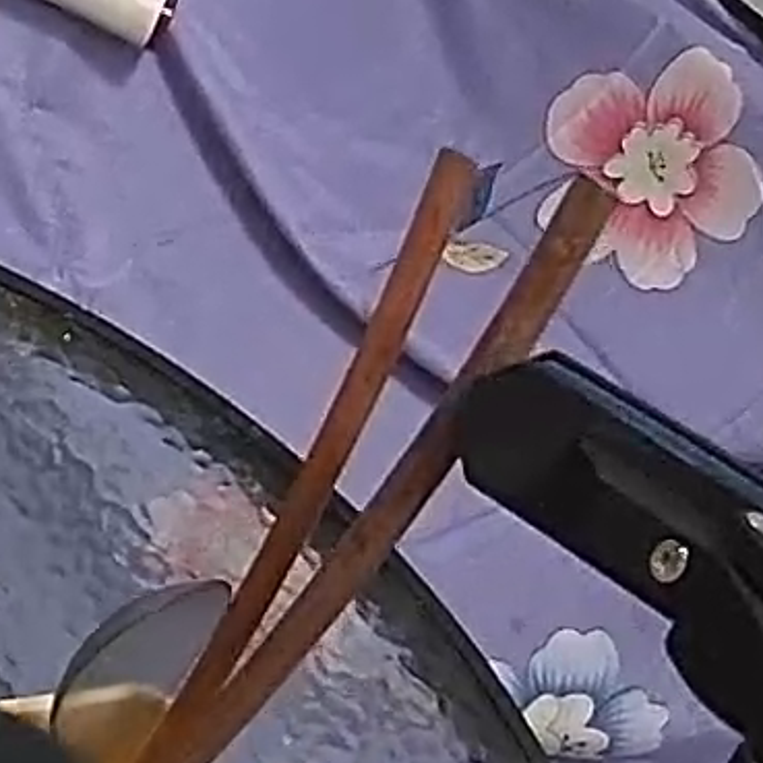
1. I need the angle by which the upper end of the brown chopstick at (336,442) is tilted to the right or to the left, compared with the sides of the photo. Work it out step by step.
Ends: upper (458,152); lower (186,718)
Result: Right by 26 deg
